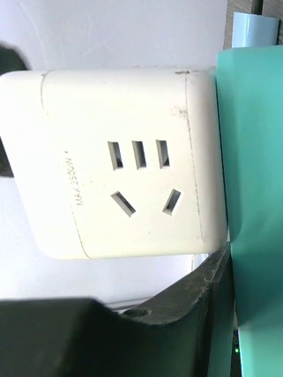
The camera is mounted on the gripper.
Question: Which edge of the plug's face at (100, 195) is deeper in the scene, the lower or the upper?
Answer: the lower edge

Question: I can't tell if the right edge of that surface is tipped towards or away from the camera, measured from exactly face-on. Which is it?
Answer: towards the camera

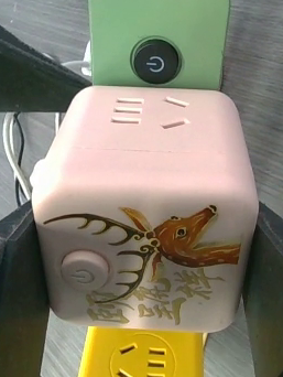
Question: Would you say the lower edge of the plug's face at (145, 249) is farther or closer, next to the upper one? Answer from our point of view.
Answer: farther

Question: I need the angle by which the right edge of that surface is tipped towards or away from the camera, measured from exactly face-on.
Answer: 4° towards the camera

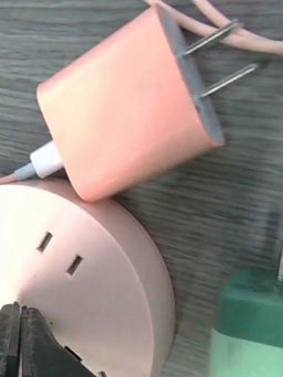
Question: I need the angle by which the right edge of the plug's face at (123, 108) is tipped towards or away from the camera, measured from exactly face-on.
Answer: 21° towards the camera

